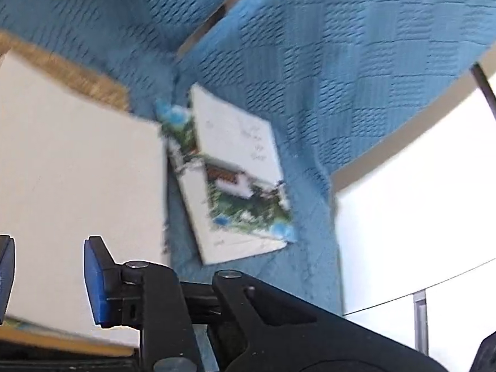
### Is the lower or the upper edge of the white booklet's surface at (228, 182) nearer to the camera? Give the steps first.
Normal (right, down, forward): [0.75, -0.40, -0.53]
Result: the lower edge

